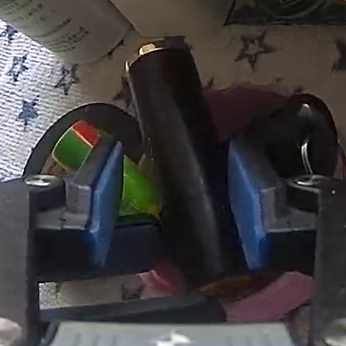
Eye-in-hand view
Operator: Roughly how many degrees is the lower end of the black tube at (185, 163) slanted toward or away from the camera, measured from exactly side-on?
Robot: 37° toward
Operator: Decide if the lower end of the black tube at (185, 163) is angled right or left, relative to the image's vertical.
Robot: right
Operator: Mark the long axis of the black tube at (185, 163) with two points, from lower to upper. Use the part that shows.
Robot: (208, 285) and (163, 40)
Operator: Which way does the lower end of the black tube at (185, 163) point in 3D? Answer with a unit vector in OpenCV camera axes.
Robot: (0.14, 0.81, -0.56)
